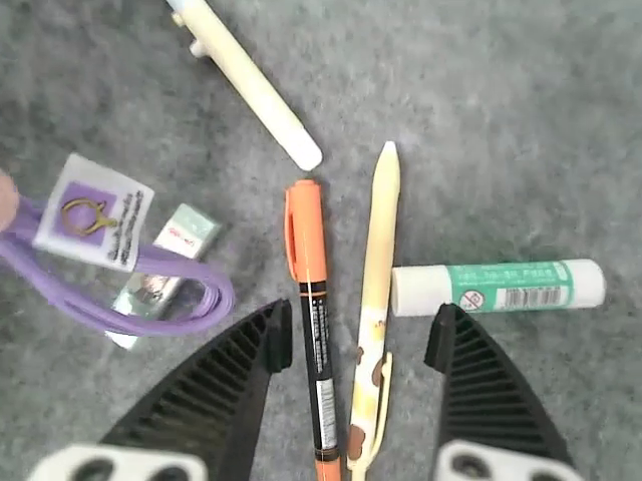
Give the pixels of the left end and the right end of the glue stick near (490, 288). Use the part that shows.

(390, 291) and (606, 284)

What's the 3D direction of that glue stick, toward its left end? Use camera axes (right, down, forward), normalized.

[-1.00, 0.03, 0.01]

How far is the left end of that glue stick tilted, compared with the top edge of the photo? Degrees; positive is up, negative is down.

-2

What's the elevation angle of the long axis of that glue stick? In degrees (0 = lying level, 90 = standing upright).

0 degrees.

